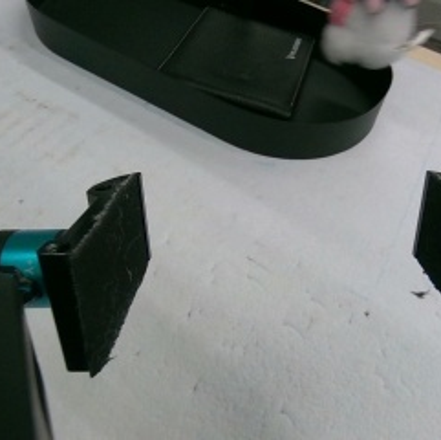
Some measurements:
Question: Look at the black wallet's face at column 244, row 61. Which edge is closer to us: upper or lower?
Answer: the lower edge

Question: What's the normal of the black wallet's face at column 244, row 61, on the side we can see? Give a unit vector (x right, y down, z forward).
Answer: x=0.06, y=-0.62, z=-0.78

